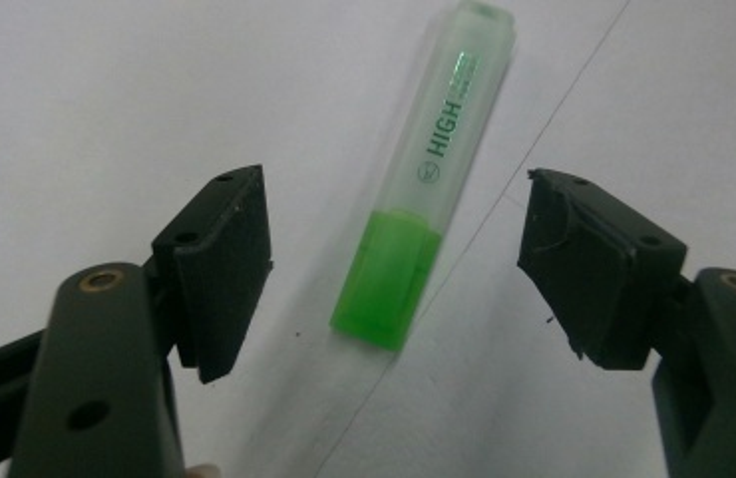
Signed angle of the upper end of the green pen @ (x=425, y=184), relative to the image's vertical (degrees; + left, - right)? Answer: -21
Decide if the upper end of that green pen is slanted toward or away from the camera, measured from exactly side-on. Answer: Away.
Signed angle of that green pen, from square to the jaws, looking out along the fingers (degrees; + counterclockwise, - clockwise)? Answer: -24
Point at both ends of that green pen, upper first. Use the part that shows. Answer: (x=494, y=6) and (x=363, y=341)
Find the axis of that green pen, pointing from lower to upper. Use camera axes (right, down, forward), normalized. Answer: x=0.37, y=-0.92, z=0.14
